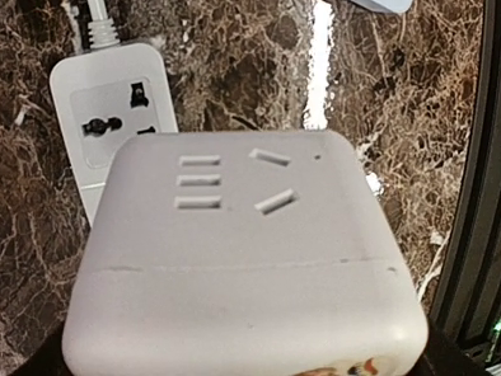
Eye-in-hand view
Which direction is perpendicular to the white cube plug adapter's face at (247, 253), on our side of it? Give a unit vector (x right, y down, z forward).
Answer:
x=0.00, y=-0.77, z=-0.63
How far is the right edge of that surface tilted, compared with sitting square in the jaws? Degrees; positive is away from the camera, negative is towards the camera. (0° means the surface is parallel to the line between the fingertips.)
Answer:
1
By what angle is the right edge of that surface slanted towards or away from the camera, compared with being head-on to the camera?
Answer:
0°
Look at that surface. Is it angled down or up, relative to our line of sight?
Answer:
up
